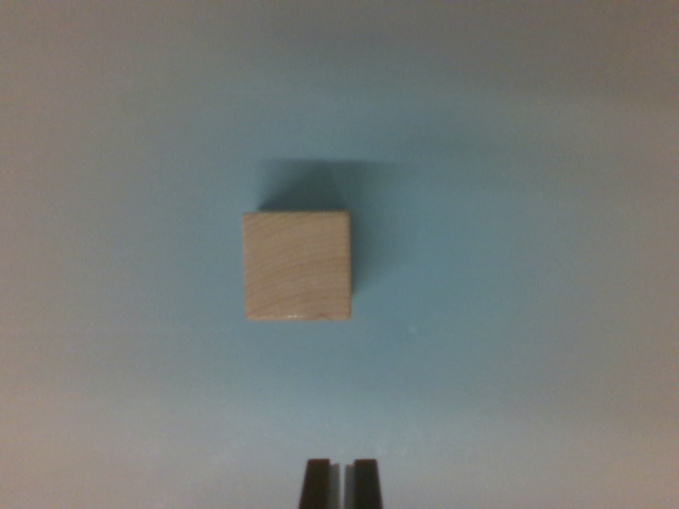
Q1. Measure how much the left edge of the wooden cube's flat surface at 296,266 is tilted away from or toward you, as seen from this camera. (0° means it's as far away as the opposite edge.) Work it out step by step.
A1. Normal (right, down, forward): x=-0.02, y=0.11, z=-0.99
Result: 5° away from me

